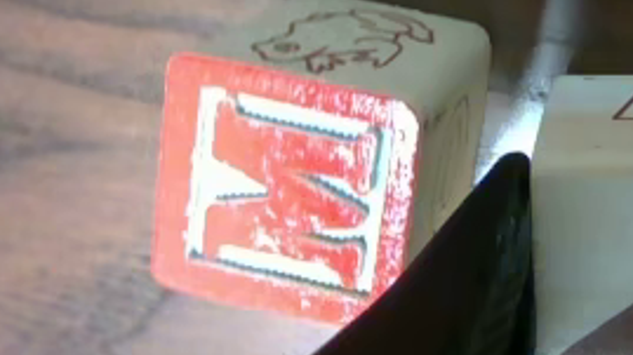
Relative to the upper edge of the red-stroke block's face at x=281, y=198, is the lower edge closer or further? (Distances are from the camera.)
Further

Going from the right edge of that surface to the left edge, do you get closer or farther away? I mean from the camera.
Farther away

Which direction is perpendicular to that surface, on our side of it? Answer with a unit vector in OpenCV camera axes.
(-0.44, 0.40, -0.80)

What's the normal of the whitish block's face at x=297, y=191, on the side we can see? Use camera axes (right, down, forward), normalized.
(-0.44, 0.40, -0.80)

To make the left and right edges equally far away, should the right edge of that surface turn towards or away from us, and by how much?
Turn it away from us by 30°

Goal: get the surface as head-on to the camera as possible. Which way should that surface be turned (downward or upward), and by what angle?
Turn it upward by 28°

